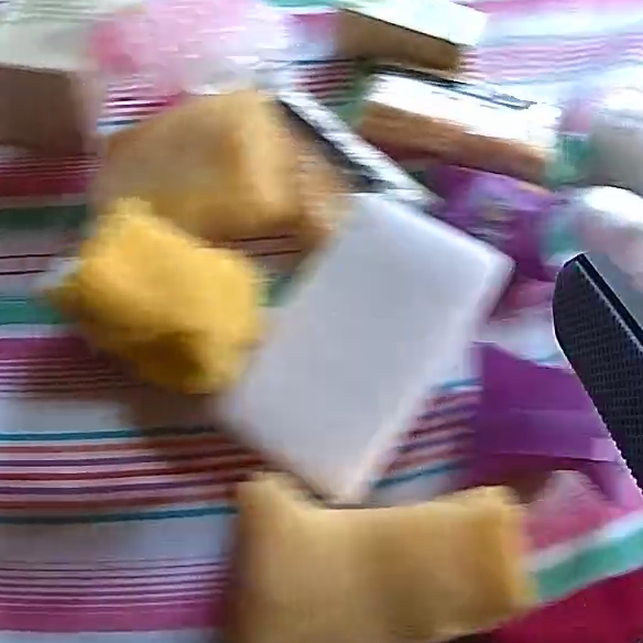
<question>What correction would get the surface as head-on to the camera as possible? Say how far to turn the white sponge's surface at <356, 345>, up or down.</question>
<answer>turn it 15° down</answer>
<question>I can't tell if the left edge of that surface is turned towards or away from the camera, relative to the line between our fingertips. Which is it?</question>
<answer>away from the camera</answer>
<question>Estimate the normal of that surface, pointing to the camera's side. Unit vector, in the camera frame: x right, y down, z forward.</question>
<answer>x=-0.09, y=-0.29, z=-0.95</answer>
